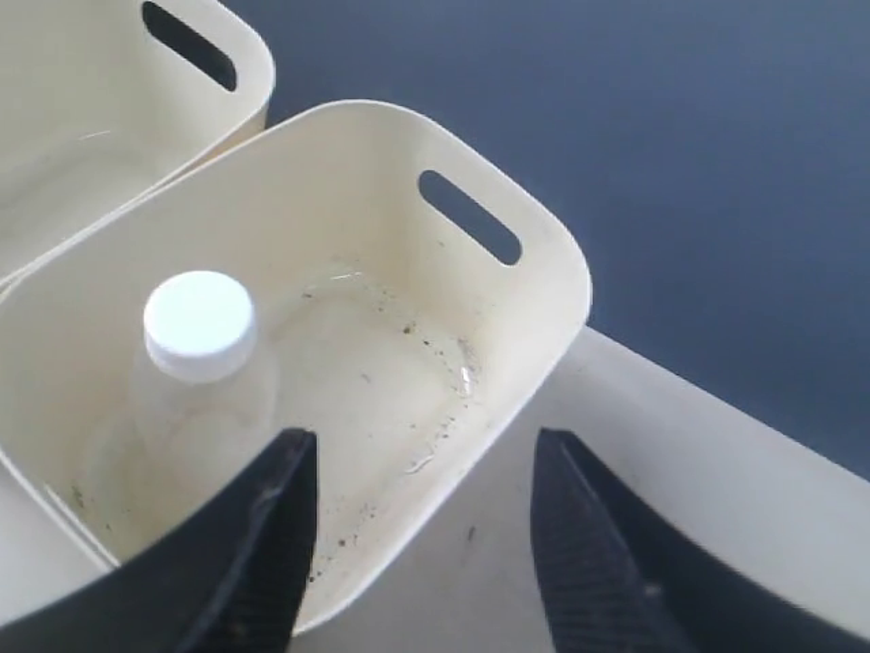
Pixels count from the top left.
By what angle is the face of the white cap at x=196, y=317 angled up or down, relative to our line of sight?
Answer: up by 28 degrees
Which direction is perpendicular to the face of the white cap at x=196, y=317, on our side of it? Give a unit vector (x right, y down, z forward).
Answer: (0.21, -0.46, -0.86)
